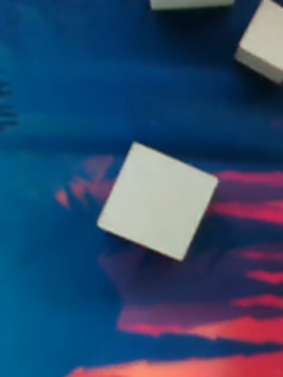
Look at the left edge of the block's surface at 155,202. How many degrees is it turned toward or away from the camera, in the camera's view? 2° away from the camera
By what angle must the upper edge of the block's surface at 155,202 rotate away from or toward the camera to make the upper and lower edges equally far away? turn it 2° toward the camera
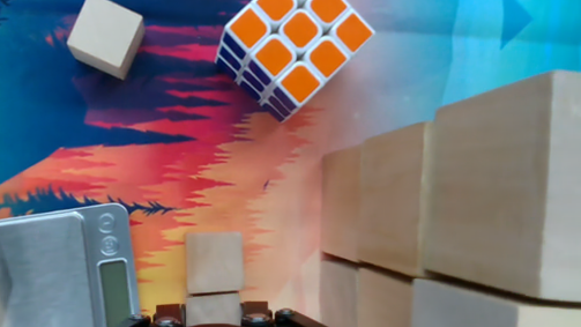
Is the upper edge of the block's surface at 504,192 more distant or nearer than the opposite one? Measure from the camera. more distant
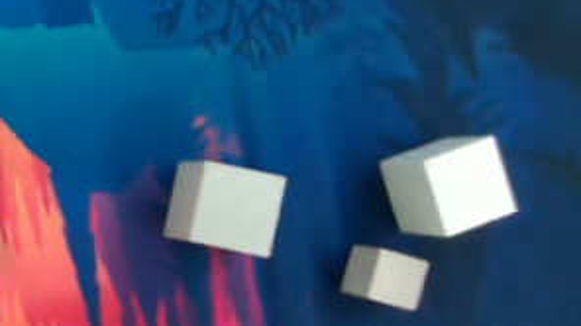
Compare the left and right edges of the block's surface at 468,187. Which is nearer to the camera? the left edge
